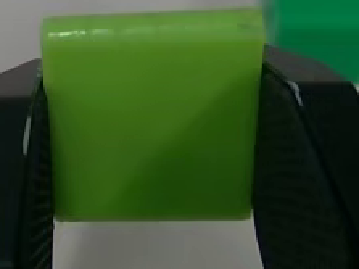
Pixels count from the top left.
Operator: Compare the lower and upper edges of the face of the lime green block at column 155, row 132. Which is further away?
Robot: Lower
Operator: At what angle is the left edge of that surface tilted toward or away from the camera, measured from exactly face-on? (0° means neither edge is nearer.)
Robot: 3° toward
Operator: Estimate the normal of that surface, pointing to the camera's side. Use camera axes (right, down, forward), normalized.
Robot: (0.08, 0.57, -0.82)
